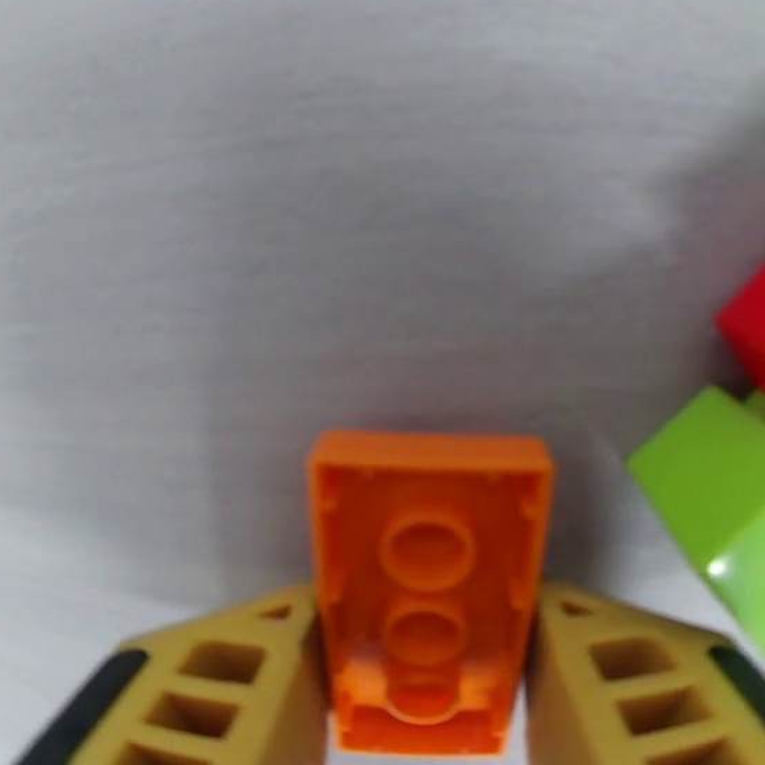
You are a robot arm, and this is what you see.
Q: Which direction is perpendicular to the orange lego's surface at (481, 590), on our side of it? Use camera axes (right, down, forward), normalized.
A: (-0.06, 0.22, -0.97)
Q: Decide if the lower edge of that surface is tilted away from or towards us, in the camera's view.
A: away
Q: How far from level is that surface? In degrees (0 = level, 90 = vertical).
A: 5 deg
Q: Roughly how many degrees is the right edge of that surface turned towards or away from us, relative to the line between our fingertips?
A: 1 deg towards
